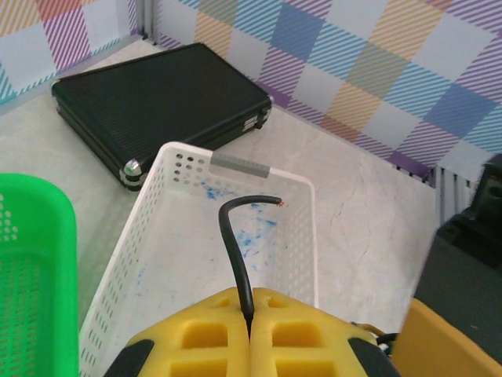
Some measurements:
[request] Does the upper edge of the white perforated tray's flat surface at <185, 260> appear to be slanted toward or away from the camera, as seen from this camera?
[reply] Away from the camera
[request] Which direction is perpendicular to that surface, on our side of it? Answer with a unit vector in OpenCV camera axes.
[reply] x=0.25, y=-0.60, z=-0.76
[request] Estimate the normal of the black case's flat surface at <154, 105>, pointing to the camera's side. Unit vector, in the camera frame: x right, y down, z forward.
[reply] x=0.26, y=-0.59, z=-0.77
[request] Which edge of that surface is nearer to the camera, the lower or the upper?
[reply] The lower edge
